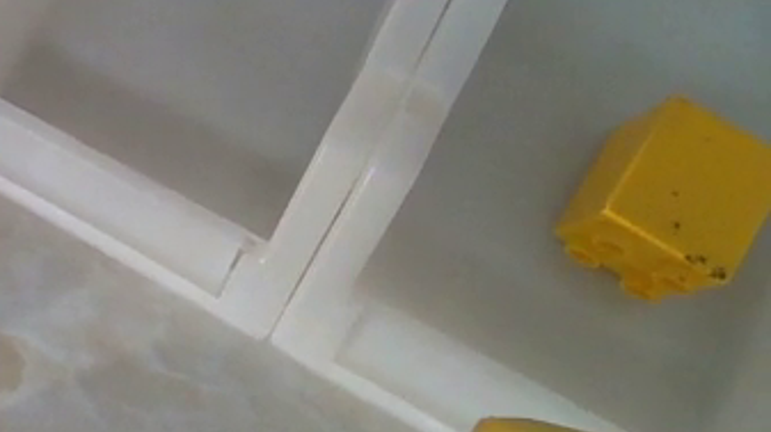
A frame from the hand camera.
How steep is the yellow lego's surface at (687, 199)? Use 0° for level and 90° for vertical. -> 2°
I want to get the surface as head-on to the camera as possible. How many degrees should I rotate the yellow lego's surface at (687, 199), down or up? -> turn it down by 16°
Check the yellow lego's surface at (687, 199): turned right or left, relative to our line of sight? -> right
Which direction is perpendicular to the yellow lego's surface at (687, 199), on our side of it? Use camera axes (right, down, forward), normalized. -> x=0.22, y=-0.21, z=-0.95
